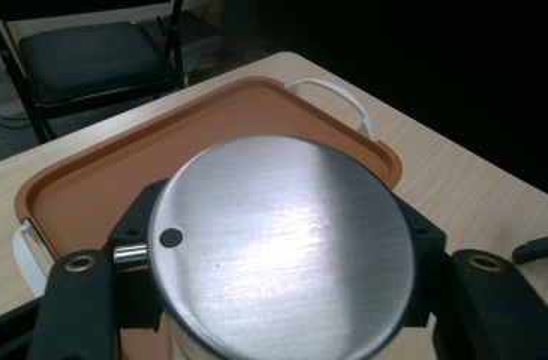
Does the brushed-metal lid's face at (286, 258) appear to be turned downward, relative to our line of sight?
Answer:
No.
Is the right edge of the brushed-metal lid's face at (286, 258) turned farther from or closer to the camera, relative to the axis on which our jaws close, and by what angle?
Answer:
0°.
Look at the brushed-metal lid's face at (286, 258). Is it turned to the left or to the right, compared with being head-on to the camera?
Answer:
Right.
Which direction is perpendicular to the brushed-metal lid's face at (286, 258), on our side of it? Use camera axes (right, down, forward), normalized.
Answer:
[0.10, -0.65, -0.75]
